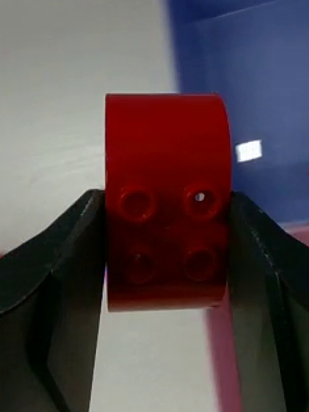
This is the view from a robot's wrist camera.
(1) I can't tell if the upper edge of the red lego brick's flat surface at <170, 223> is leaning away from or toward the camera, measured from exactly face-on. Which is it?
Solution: toward
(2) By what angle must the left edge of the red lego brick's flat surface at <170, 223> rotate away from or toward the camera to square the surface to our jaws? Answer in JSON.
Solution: {"turn": "away", "degrees": 5}
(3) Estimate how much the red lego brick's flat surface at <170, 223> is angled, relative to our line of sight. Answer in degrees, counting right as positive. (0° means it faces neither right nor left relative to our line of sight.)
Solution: 5
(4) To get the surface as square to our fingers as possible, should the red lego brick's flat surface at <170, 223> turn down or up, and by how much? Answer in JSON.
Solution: {"turn": "down", "degrees": 42}
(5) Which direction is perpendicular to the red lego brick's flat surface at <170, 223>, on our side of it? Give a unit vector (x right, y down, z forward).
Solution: x=0.05, y=0.25, z=-0.97
